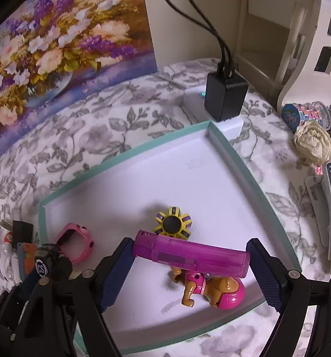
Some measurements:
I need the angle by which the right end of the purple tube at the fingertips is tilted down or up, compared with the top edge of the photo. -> 12 degrees down
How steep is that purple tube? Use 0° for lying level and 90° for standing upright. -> 2 degrees
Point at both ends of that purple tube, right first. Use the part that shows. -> (248, 266) and (134, 242)
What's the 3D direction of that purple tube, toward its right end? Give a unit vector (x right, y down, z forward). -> [0.95, 0.17, -0.27]
